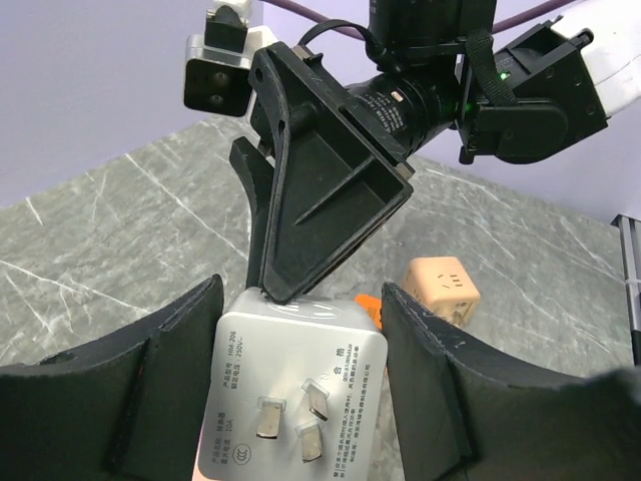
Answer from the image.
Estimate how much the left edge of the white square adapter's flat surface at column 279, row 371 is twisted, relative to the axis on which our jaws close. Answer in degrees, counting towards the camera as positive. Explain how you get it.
Normal (right, down, forward): x=0.09, y=-0.03, z=-1.00
Line between the fingertips: x=1.00, y=0.01, z=0.00
Result: 6
